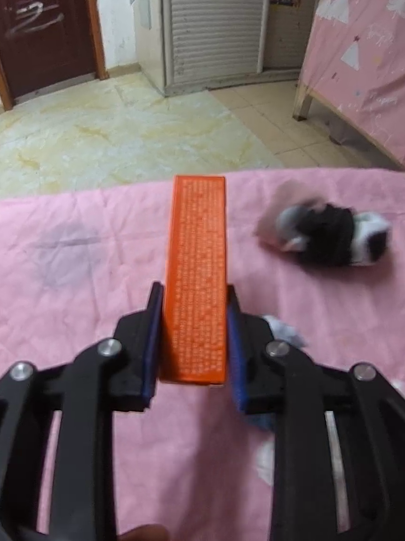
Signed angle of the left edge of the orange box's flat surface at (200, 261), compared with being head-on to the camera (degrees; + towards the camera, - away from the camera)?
1
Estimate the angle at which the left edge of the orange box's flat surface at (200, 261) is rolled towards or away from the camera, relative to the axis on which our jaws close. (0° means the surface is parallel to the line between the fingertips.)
Away from the camera by 1°
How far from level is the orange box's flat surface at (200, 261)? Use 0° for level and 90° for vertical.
6°
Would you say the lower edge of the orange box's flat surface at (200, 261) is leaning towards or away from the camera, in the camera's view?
Towards the camera
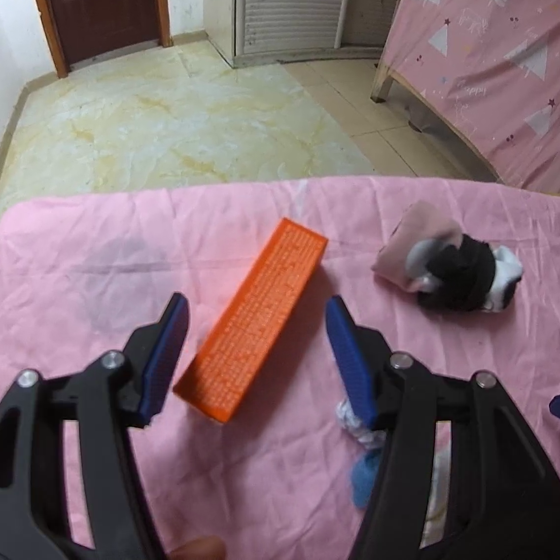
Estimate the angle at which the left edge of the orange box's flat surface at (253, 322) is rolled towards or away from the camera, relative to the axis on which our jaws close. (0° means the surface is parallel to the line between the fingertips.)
Towards the camera by 2°
